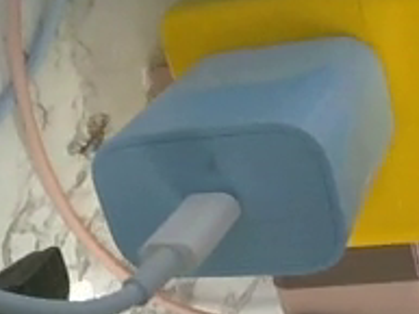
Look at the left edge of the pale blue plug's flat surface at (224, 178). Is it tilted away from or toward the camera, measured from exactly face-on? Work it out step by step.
Normal (right, down, forward): [-0.32, 0.37, -0.87]
Result: Away
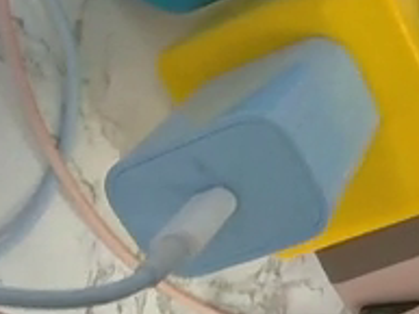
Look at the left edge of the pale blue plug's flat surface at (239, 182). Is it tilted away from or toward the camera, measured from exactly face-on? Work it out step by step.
Normal (right, down, forward): [-0.31, 0.36, -0.88]
Result: Away
